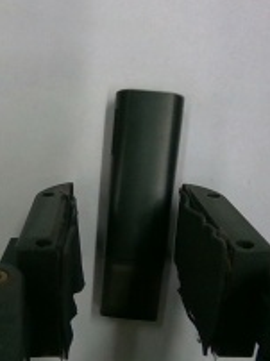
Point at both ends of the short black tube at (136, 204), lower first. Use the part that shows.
(123, 318) and (148, 90)
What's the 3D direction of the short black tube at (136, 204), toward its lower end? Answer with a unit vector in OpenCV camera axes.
[-0.11, 0.99, -0.04]
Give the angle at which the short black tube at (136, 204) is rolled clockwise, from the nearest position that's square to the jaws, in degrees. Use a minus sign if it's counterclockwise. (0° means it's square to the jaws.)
6
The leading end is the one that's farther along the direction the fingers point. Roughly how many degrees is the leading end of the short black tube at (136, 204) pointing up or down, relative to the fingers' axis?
up by 74 degrees
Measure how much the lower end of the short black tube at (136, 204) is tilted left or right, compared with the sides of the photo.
left by 6 degrees
